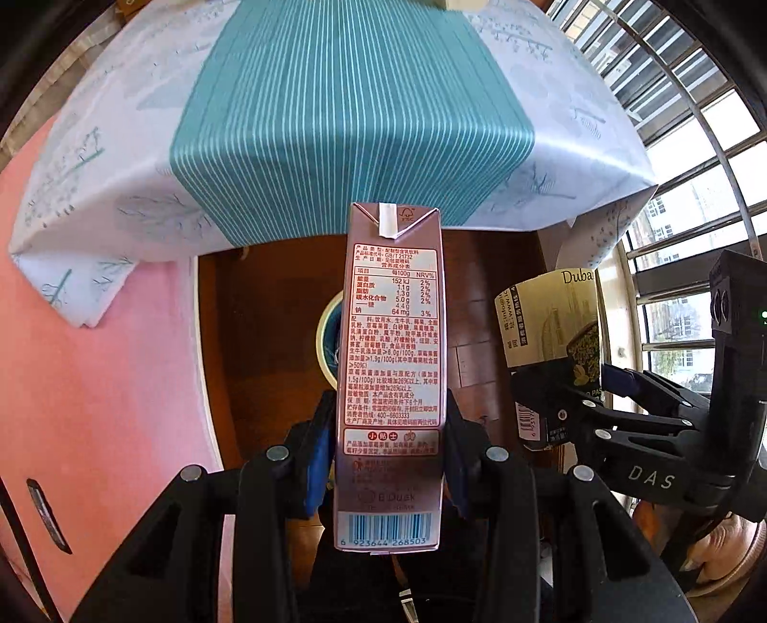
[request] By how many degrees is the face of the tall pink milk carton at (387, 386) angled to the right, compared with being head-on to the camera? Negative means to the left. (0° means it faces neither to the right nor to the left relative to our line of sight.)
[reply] 5
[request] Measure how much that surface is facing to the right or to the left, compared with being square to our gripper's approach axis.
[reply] To the right by 4 degrees
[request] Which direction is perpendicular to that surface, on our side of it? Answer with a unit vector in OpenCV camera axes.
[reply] [0.08, -0.28, -0.96]
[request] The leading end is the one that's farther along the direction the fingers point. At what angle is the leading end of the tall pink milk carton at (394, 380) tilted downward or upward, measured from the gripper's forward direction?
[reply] Upward by 61 degrees
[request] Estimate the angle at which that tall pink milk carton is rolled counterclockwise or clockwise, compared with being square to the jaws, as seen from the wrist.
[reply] Clockwise by 2 degrees
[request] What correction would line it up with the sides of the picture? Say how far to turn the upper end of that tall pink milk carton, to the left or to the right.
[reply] Turn it to the left by 2 degrees
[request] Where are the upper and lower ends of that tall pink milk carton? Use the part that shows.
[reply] (397, 202) and (387, 554)
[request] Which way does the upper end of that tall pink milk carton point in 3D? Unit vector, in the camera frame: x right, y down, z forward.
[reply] [0.03, -0.96, 0.28]
